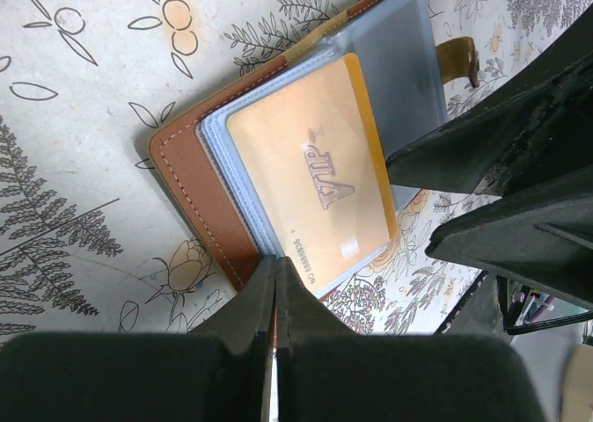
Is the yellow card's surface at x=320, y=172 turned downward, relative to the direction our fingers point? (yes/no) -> no
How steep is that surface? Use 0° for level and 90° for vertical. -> 14°
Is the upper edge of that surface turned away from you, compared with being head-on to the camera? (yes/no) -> no
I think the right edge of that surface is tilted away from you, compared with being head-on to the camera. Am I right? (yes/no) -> yes
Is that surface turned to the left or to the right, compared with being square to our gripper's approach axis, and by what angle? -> to the right by 33°
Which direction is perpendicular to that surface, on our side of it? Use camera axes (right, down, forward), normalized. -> x=0.53, y=0.30, z=-0.79
